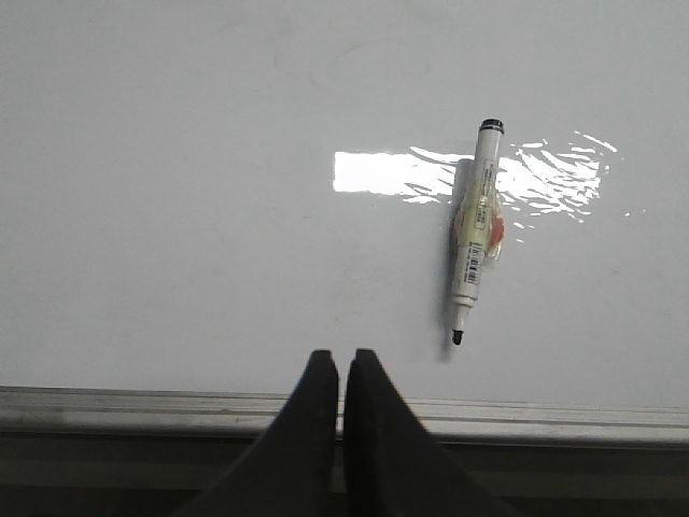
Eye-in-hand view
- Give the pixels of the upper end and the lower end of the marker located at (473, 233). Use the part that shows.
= (491, 119) and (457, 344)
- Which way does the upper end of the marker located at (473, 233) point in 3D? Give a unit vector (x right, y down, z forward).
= [0.21, -0.95, 0.22]
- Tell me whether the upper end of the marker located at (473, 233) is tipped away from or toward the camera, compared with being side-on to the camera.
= Away
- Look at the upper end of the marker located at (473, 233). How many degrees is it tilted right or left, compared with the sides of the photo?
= Right by 9°
